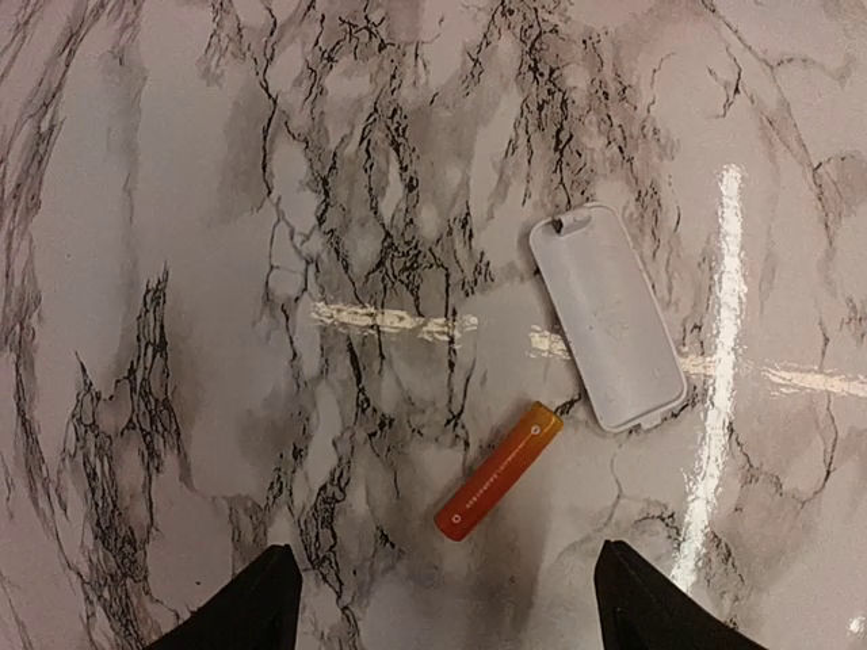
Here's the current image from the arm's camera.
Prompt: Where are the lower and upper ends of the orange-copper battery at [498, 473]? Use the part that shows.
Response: [442, 532] and [552, 411]

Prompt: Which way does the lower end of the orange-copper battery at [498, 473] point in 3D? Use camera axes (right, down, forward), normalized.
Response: [-0.65, 0.76, 0.00]

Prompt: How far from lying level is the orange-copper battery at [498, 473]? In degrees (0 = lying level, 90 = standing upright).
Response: 2 degrees

